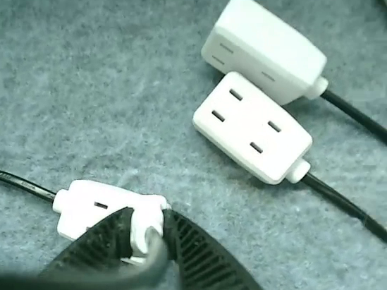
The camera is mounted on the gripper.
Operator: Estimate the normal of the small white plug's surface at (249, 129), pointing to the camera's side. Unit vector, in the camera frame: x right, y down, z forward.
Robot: x=0.03, y=-0.09, z=-1.00
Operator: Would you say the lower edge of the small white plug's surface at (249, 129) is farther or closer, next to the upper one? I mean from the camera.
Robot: closer
